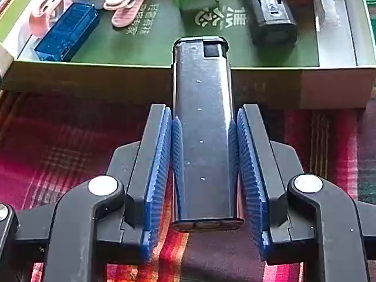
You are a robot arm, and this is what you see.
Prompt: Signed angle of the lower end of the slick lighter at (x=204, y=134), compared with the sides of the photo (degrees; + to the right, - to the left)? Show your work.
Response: Ends: lower (x=207, y=230); upper (x=200, y=37)
Result: 2

